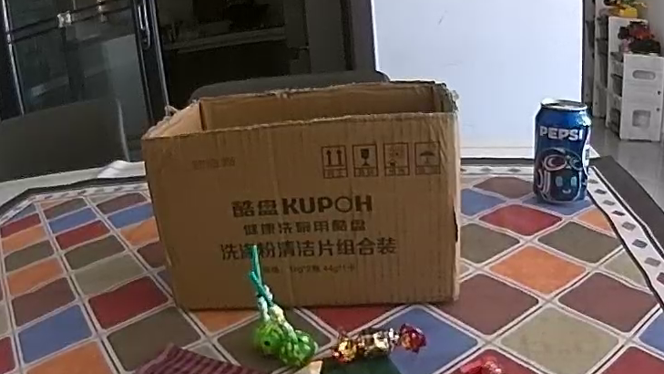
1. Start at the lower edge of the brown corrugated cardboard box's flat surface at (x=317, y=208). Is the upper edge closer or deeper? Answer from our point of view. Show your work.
Normal (right, down, forward): [-0.11, 0.35, -0.93]
Result: closer
